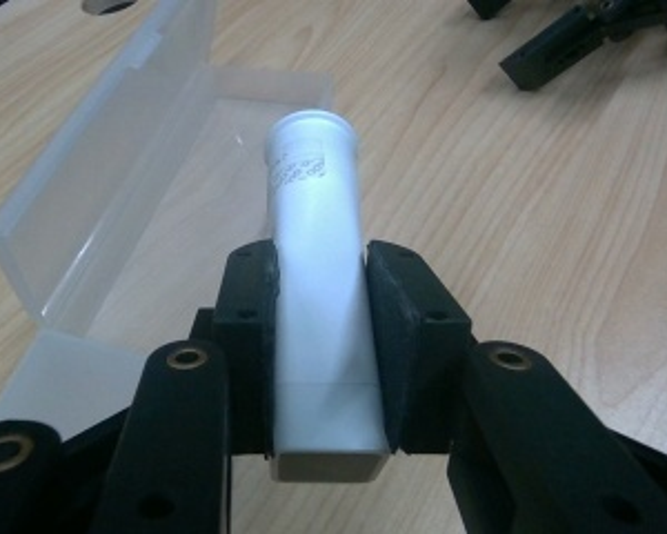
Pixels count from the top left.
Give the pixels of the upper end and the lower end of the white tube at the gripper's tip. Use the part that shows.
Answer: (308, 110) and (334, 482)
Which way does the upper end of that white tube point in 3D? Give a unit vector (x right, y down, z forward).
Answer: (-0.07, -0.82, 0.56)
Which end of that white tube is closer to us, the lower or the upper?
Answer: Lower.
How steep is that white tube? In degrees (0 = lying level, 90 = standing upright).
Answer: 1 degree.
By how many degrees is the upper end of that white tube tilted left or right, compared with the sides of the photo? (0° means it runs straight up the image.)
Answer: Left by 4 degrees.
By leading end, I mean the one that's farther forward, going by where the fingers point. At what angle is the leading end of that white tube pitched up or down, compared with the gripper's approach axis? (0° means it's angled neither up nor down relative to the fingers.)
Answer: Up by 38 degrees.
